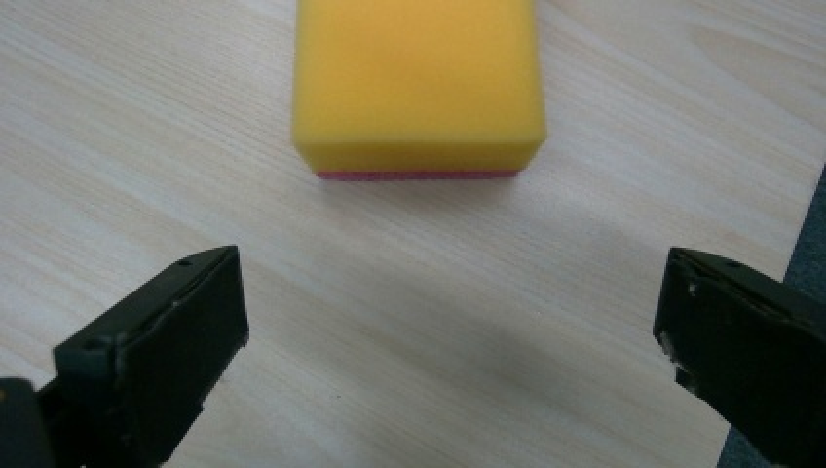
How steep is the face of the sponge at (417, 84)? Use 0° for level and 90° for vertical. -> 2°.
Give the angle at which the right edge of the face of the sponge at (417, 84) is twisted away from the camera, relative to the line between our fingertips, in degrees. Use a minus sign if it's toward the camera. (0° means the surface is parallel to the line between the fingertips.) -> -1
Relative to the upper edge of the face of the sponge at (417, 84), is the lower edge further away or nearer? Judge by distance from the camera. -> Nearer.
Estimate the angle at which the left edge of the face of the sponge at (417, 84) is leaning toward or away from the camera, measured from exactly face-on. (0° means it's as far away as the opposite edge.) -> 0°.
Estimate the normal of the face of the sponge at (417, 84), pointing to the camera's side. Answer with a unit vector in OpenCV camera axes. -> x=-0.01, y=-0.16, z=-0.99
